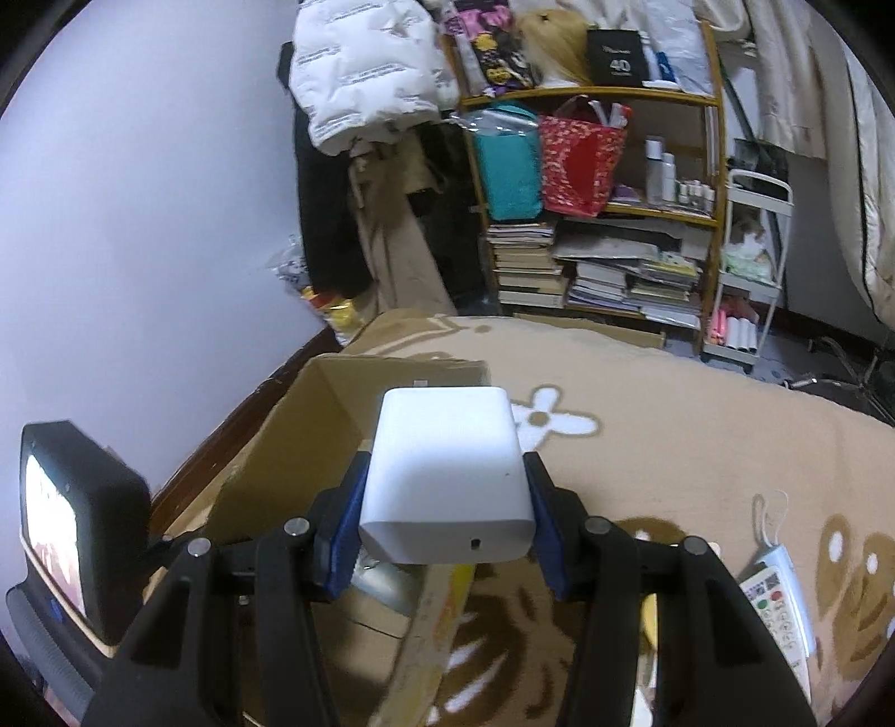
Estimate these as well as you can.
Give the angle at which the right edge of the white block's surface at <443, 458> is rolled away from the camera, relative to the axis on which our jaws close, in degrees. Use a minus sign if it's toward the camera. -3
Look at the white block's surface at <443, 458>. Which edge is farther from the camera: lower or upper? the upper edge
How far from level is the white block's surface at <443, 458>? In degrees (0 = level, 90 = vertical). 10°
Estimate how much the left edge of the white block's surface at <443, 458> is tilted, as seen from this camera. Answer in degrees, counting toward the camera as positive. -4
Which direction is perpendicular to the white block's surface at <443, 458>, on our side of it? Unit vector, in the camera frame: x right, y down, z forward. x=-0.05, y=-0.72, z=-0.69
